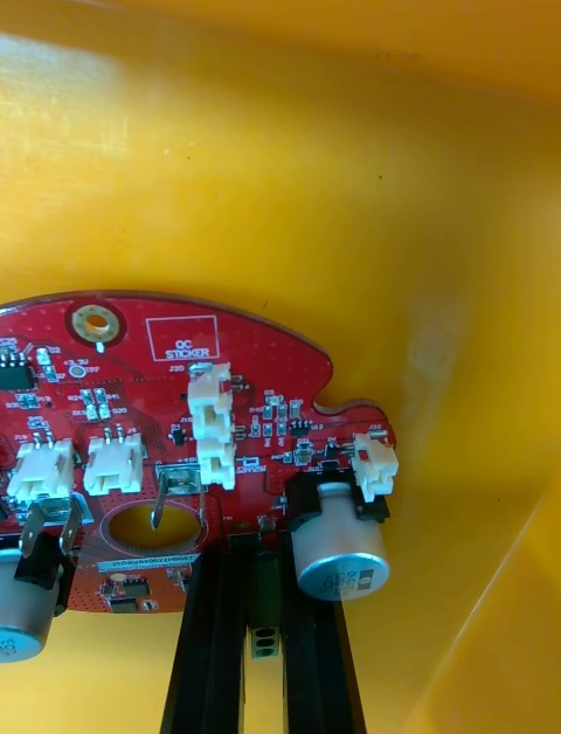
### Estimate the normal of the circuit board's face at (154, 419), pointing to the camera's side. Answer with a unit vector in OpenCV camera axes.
[0.10, 0.56, -0.82]

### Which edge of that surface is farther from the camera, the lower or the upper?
Lower

